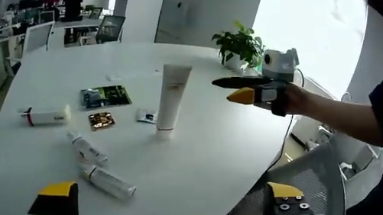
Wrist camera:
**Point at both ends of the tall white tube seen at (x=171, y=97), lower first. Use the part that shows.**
(x=163, y=131) and (x=179, y=63)

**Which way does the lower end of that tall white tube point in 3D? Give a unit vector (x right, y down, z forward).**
(-0.26, 0.83, 0.49)

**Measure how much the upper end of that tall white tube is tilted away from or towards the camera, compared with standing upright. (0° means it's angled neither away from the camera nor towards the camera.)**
2 degrees away from the camera

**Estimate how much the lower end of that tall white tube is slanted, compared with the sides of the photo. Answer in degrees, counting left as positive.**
13

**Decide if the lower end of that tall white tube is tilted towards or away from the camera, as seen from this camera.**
away from the camera

